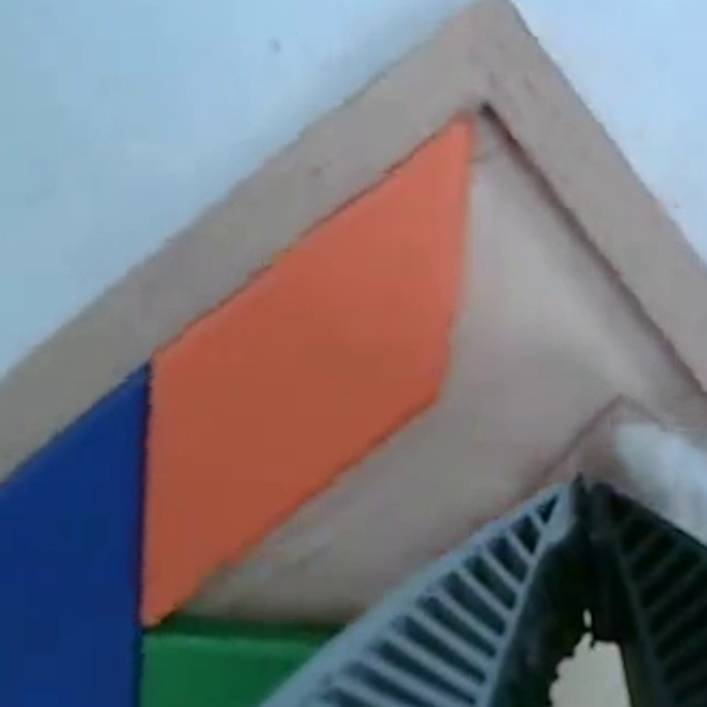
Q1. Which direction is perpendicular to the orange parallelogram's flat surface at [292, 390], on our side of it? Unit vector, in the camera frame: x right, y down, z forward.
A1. x=-0.22, y=0.11, z=-0.97

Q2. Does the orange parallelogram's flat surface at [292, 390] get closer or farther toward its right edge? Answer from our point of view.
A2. Closer.

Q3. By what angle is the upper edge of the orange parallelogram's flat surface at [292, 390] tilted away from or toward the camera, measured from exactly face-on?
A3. 9 degrees toward.

